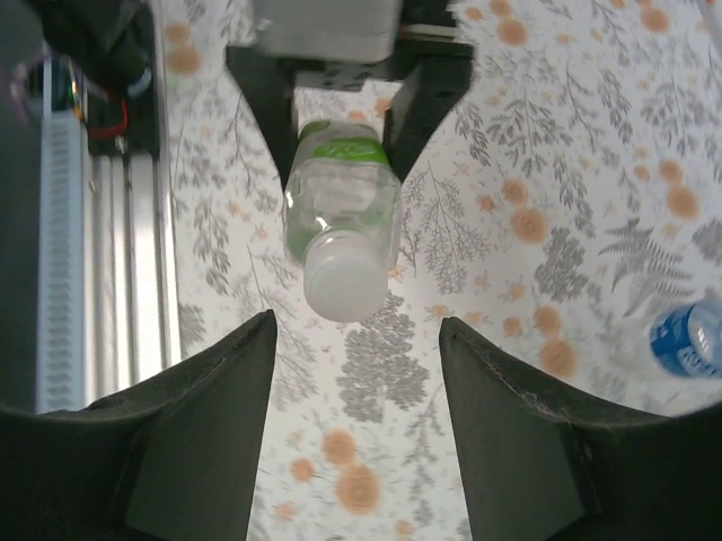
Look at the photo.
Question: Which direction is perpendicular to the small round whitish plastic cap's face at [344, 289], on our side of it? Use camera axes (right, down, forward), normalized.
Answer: [0.04, 0.42, -0.91]

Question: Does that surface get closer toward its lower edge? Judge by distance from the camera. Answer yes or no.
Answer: no

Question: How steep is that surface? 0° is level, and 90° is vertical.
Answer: 40°

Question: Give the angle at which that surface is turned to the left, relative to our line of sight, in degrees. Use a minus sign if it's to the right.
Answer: 0

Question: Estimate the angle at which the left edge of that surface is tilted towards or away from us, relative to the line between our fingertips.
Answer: 3° towards us

